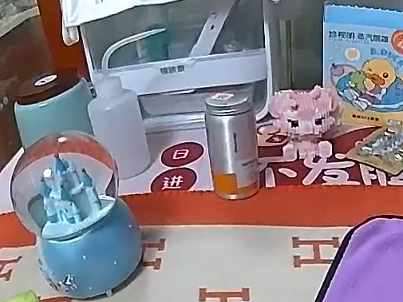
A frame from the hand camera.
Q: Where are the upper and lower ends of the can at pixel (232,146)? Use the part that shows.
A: (227,92) and (238,199)
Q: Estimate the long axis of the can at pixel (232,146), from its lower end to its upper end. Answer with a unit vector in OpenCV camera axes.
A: x=-0.14, y=-0.92, z=-0.36
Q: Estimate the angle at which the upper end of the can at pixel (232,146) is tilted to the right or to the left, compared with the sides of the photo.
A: 6 degrees left
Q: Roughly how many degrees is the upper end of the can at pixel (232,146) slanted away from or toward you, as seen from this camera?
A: 21 degrees toward
